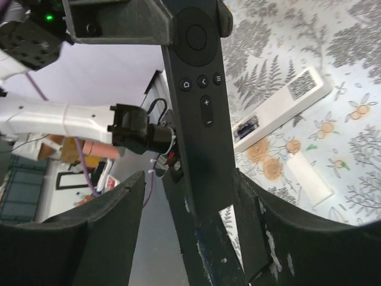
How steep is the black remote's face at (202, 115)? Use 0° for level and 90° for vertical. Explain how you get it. Normal (right, down, forward): x=0.47, y=0.17, z=-0.87
Up: x=-0.82, y=-0.23, z=-0.53
Result: 88°
